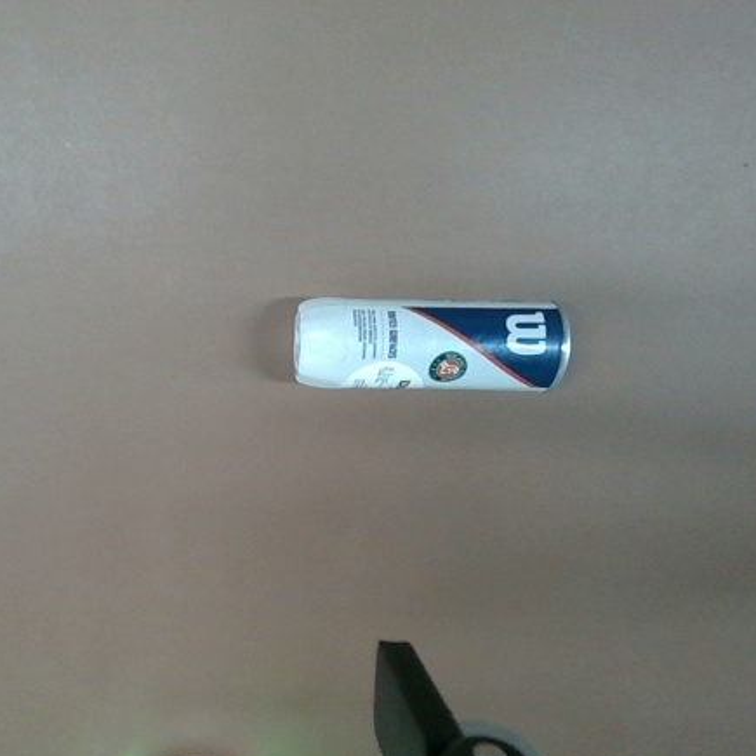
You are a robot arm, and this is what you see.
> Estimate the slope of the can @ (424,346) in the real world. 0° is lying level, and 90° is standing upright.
0 degrees
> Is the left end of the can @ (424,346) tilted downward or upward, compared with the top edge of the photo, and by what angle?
up by 3 degrees
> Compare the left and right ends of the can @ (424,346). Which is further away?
right
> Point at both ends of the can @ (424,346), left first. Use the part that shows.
(294,340) and (569,352)
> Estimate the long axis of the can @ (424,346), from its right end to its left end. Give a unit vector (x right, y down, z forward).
[-0.98, -0.05, -0.20]
